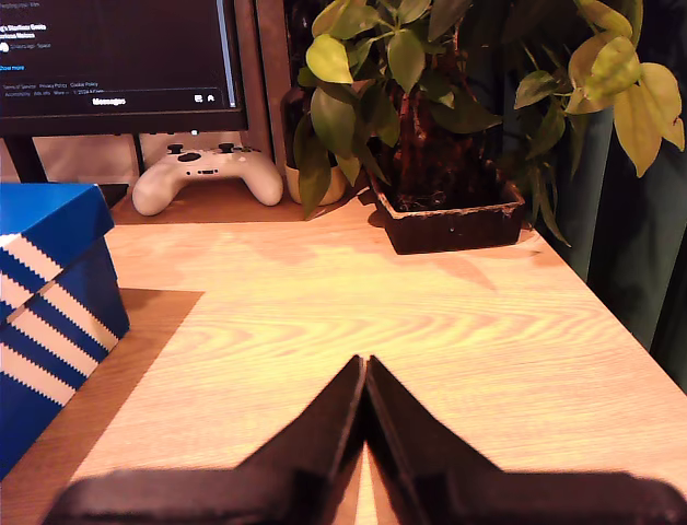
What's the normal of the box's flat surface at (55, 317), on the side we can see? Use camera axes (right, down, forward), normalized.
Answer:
(0.99, 0.12, -0.11)
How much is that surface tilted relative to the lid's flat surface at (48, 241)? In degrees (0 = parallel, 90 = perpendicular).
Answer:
6°
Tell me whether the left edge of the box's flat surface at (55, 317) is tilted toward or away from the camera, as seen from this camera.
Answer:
Toward
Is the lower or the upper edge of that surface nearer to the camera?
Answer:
Upper
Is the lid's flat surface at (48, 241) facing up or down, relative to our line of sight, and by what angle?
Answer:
1° down
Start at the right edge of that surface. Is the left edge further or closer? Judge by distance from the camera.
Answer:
Closer
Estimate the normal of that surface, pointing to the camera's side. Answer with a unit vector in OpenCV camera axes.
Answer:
(0.98, 0.03, -0.18)
